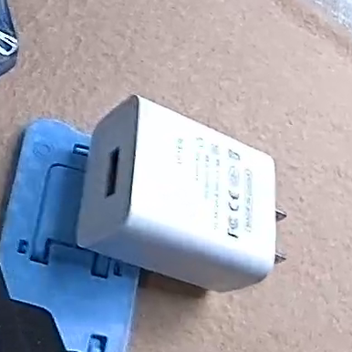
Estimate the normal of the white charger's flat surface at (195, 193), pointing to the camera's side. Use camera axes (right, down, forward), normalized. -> (0.58, -0.36, -0.73)
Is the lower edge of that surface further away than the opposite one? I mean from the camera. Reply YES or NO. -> NO
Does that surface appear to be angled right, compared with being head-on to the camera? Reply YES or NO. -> YES
